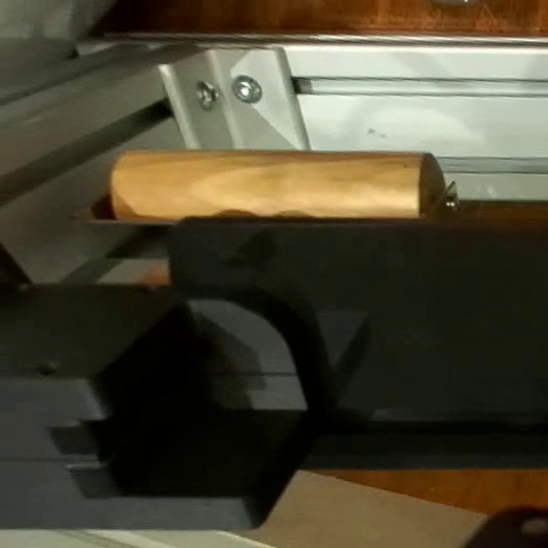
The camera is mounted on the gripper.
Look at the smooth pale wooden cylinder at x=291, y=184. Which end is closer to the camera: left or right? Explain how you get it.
Ends: right x=445, y=186; left x=107, y=182
Axis, left to right (right, down, forward): x=0.91, y=-0.02, z=-0.42
Result: right
